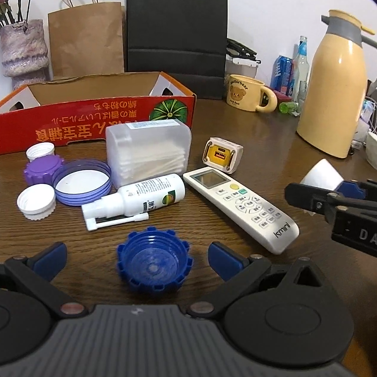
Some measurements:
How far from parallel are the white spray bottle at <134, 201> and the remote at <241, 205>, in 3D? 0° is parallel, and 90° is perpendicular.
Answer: 83°.
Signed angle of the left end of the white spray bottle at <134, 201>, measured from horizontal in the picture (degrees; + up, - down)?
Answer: -21
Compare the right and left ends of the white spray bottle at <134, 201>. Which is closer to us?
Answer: Left.
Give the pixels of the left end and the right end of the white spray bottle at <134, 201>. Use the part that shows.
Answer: <84, 220> and <183, 182>
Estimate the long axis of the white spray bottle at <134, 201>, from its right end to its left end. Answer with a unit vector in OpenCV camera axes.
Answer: (-0.86, 0.34, -0.38)
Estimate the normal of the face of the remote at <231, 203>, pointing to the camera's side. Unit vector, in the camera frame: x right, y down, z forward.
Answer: (0.08, -0.83, -0.55)
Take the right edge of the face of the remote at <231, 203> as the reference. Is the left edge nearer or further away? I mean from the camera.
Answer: Nearer.
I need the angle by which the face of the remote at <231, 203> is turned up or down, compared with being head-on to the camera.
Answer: Up by 54°.
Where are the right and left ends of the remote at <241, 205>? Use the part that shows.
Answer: <292, 244> and <188, 167>
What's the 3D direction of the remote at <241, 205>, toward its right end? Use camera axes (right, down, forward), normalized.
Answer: (0.61, 0.48, -0.62)
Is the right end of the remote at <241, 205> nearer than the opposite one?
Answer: Yes.
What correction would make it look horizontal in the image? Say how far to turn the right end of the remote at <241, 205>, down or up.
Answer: Turn it up by 37°.
